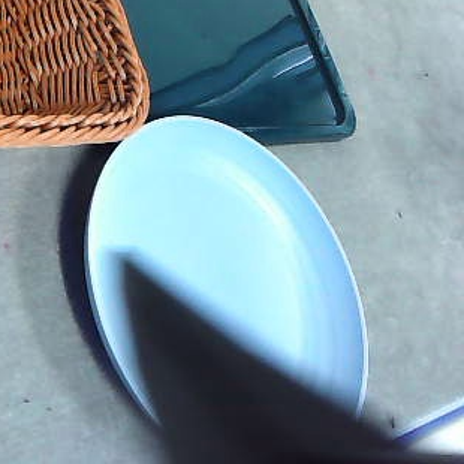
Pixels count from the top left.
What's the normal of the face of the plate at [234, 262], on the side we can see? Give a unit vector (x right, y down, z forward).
(0.72, -0.27, -0.64)
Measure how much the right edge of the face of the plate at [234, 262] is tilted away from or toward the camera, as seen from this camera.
48 degrees away from the camera
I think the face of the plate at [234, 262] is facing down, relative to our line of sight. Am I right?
No
